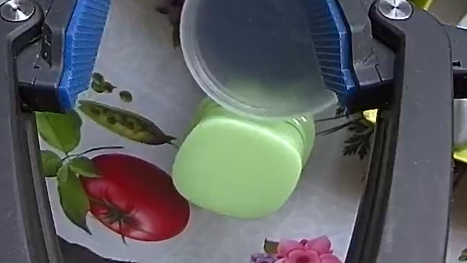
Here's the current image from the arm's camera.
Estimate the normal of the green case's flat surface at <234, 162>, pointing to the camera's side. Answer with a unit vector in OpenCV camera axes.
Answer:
[-0.19, 0.40, -0.90]
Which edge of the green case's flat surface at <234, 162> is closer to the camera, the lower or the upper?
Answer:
Upper
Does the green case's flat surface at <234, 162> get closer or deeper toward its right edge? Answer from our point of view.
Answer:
Closer
